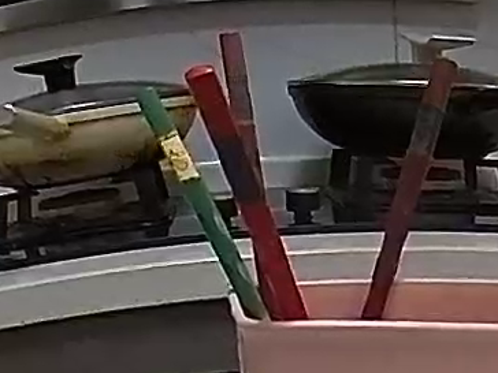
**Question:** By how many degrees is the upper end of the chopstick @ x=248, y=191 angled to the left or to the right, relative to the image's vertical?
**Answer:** Left by 20 deg

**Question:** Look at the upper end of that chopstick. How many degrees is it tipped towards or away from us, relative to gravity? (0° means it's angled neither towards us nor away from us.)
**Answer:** Towards by 21 deg

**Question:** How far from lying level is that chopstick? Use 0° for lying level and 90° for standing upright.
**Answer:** 66 deg

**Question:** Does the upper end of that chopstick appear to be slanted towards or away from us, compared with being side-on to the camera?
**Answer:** Towards

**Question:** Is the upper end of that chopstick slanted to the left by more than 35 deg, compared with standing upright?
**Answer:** No

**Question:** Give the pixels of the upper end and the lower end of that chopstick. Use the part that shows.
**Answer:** x=200, y=64 and x=293, y=322

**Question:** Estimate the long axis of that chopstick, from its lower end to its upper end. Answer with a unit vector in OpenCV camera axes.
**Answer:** (-0.28, -0.85, -0.44)

